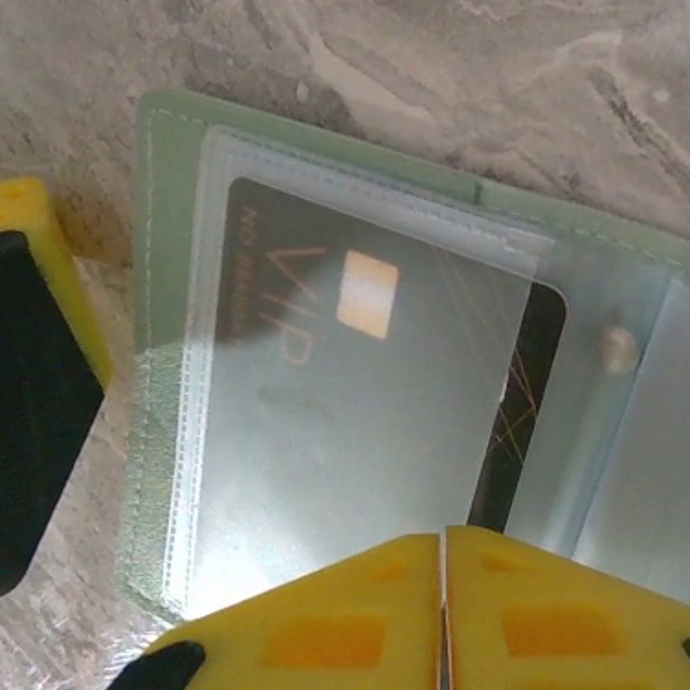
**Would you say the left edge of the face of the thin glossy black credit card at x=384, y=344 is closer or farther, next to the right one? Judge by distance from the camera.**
farther

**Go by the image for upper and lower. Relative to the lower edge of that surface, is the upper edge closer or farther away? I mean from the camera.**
closer

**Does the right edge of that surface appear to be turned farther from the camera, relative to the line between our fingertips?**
no

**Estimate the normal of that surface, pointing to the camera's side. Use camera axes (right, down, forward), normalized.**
[-0.56, 0.27, -0.78]

